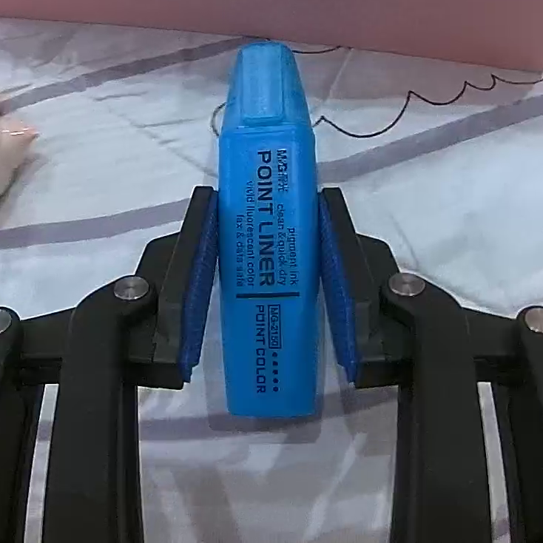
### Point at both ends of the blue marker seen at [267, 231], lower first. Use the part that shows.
[265, 417] and [268, 43]

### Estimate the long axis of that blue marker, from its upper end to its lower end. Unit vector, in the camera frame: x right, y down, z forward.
[0.00, 1.00, -0.07]

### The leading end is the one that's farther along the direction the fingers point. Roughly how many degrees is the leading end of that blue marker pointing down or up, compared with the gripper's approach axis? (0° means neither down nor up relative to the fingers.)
48° up

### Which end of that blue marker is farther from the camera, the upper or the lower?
the upper end

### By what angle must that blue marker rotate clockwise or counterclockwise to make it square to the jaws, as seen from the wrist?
turn it 1° counterclockwise

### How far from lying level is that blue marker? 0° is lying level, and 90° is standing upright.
5°

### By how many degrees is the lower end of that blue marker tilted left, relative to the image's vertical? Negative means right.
0

